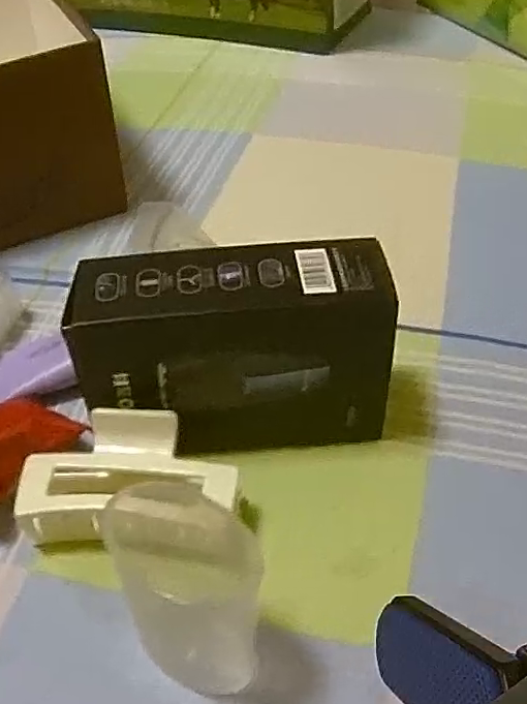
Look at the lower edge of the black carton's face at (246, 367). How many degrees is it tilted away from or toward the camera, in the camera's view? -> 40 degrees away
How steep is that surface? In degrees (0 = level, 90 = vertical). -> 84 degrees
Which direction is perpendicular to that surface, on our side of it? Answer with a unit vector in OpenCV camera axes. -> [0.11, 0.62, -0.77]
